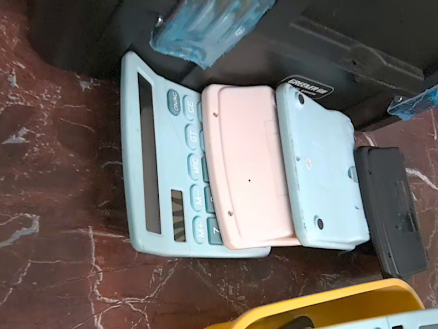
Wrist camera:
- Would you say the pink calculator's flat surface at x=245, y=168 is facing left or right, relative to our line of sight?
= right
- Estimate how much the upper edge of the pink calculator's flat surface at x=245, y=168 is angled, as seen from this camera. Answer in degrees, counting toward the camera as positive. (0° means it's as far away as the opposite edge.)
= -19
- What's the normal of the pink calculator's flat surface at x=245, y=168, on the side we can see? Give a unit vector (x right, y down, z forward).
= x=0.22, y=-0.32, z=-0.92
